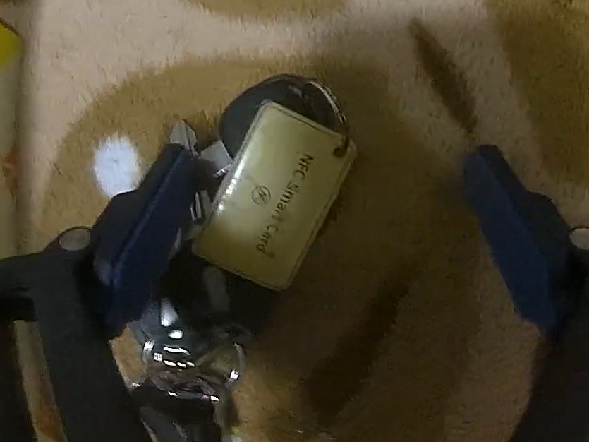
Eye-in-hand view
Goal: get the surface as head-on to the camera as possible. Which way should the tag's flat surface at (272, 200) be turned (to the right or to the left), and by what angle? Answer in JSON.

{"turn": "left", "degrees": 3}

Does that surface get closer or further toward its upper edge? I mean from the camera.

closer

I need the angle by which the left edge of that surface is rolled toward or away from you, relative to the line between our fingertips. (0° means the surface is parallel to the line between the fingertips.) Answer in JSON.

{"direction": "toward", "degrees": 10}

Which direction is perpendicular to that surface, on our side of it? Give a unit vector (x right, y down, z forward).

(0.10, 0.26, -0.96)

